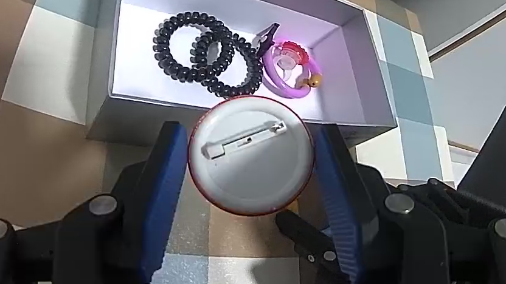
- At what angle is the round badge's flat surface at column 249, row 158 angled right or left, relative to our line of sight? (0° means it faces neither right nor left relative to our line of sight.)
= Left by 2°
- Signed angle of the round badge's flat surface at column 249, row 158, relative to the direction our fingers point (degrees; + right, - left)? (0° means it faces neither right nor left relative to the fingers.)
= -3
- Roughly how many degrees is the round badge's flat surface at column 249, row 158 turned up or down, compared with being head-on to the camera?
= Up by 10°
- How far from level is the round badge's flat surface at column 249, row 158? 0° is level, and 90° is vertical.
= 33°
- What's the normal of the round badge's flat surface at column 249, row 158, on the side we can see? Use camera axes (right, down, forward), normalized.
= x=-0.02, y=-0.22, z=-0.98
